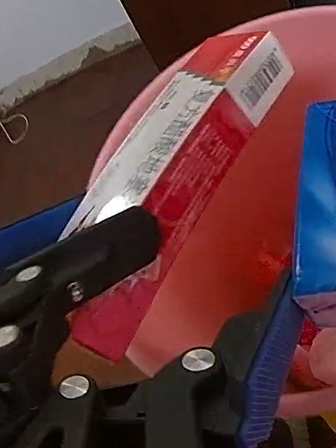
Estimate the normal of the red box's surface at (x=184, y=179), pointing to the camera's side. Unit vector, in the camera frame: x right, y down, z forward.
x=0.49, y=0.12, z=-0.86

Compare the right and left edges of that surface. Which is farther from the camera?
The right edge

